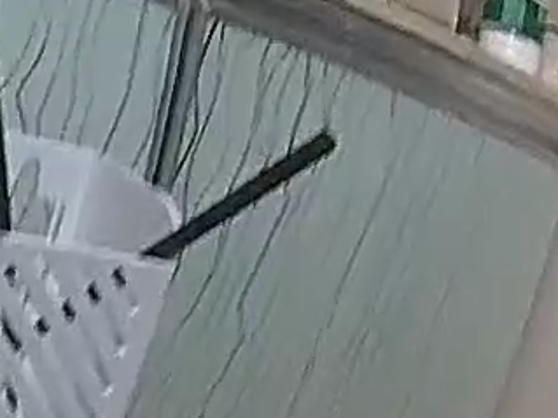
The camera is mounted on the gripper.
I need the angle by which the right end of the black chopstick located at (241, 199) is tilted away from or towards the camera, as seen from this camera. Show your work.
Ends: right (333, 137); left (147, 260)
Axis, left to right (right, down, forward): [0.84, -0.52, -0.15]
Result: 10° towards
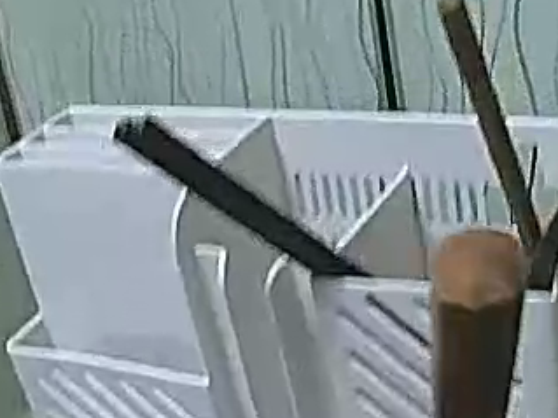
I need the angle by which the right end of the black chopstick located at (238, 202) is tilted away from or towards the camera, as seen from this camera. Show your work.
Ends: right (357, 284); left (121, 118)
Axis, left to right (right, down, forward): [0.72, 0.51, 0.48]
Result: 27° away
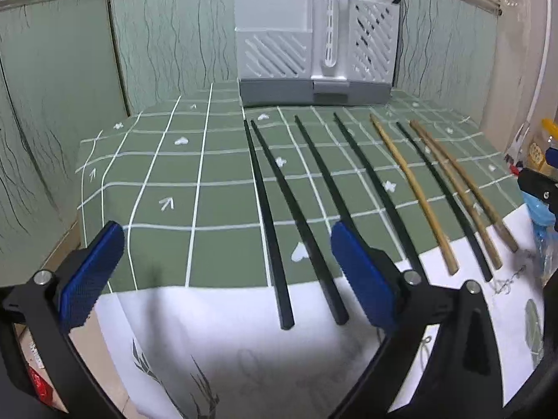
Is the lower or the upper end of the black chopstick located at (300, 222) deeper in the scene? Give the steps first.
Ends: upper (251, 120); lower (344, 323)
Axis, lower to upper (right, down, forward): [-0.29, -0.70, 0.65]
Result: upper
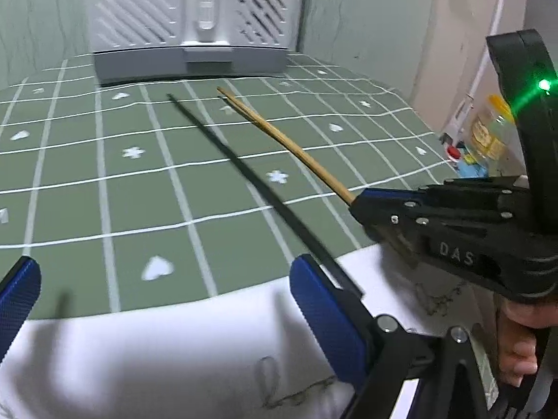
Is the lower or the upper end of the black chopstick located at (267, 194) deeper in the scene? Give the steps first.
Ends: upper (167, 95); lower (359, 299)
Axis, lower to upper (right, down, forward): [-0.62, -0.66, 0.42]
Result: upper
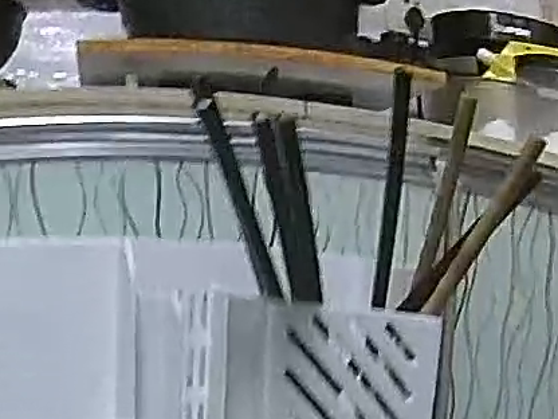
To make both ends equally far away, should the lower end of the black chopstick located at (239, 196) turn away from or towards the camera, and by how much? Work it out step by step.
Ends: lower (272, 299); upper (200, 94)
Axis, upper to lower (right, down, forward): [0.21, 0.85, 0.48]
Result: turn it 27° towards the camera
